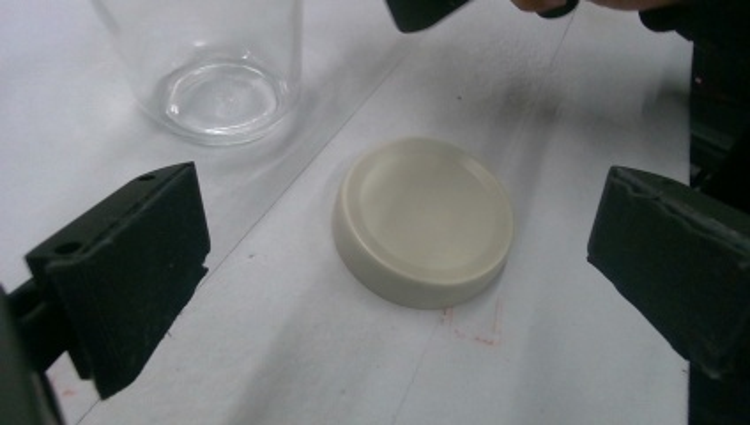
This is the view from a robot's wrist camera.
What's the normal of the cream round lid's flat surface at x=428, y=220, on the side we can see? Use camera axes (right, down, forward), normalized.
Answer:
x=0.17, y=-0.54, z=-0.83
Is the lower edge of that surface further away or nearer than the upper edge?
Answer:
Nearer.
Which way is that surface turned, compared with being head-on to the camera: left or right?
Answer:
Right.
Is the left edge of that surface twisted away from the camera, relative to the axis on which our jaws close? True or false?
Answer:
False.
